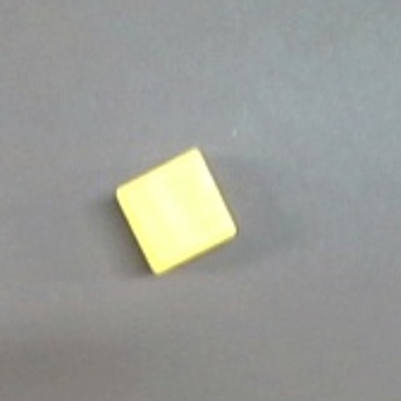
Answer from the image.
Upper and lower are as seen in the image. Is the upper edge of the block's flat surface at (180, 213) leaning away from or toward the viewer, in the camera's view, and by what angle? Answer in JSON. {"direction": "toward", "degrees": 4}
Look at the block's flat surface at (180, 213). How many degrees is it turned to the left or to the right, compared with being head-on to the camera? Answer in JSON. {"direction": "none", "degrees": 0}
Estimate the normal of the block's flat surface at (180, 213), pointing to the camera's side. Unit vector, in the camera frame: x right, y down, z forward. (0.01, 0.05, -1.00)
